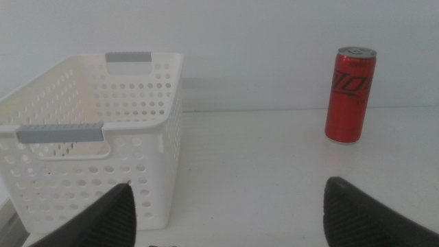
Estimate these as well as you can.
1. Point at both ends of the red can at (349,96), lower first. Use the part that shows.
(339,142) and (359,47)
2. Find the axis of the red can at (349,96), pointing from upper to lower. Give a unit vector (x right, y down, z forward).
x=0.06, y=0.81, z=0.58
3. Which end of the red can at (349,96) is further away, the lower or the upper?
lower
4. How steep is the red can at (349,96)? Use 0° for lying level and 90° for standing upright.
80 deg
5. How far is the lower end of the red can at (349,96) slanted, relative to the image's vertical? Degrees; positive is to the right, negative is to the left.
-12
